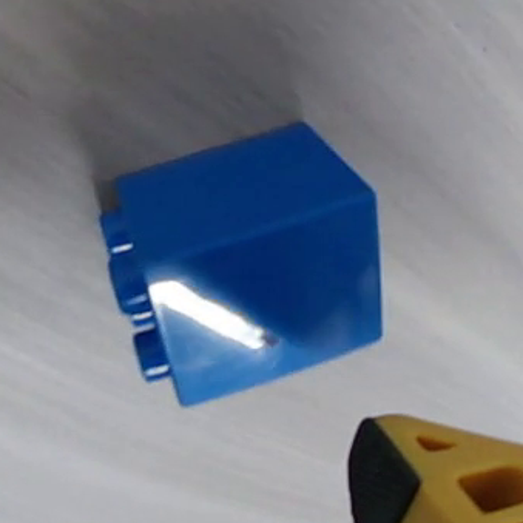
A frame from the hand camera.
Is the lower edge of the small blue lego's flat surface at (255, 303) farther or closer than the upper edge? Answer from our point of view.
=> Farther
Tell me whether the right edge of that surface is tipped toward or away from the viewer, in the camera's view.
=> Away
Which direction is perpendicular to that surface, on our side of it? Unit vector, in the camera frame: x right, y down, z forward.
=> x=0.29, y=0.46, z=-0.84
